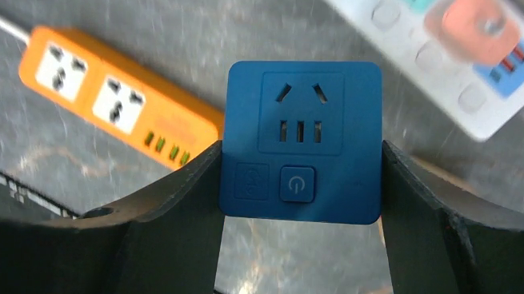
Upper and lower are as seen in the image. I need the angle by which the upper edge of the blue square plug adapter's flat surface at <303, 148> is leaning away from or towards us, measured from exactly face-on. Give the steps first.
Normal (right, down, forward): [-0.23, 0.00, -0.97]
Result: 0 degrees.
